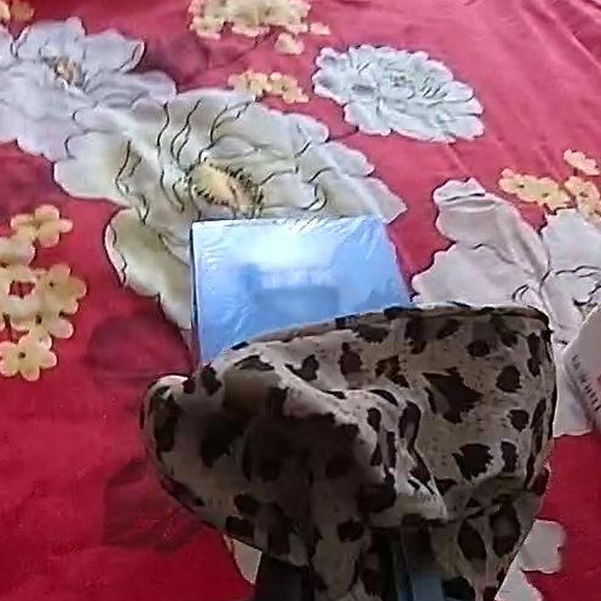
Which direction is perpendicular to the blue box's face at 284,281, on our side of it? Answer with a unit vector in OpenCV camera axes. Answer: [0.07, -0.69, -0.72]
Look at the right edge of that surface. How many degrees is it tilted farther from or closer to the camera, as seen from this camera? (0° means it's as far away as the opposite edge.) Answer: 5° farther
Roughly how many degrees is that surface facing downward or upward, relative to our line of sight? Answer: 46° up
